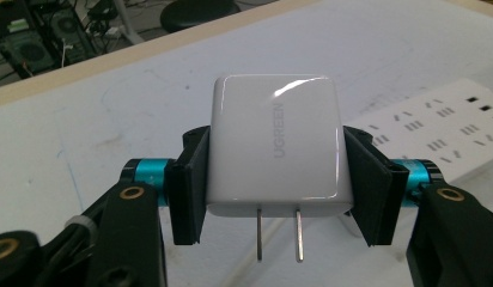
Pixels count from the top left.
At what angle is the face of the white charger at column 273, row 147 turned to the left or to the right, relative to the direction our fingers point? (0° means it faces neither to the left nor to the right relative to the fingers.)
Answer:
2° to the left
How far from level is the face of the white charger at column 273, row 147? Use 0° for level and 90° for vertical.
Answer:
15°
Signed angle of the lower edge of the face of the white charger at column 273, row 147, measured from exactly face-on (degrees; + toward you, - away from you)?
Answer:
24
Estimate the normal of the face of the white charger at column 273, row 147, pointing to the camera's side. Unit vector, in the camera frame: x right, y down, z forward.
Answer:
x=-0.04, y=-0.43, z=-0.90
